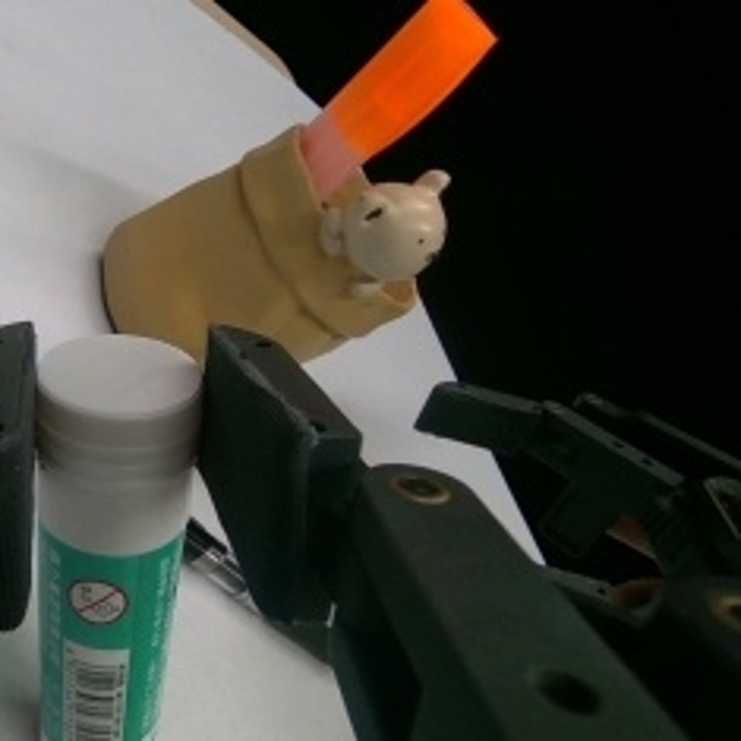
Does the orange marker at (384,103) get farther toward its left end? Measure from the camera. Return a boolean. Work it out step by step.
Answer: Ends: left (302,177); right (479,16)
Axis, right to left (right, down, forward): (-0.77, 0.52, 0.36)
Result: true
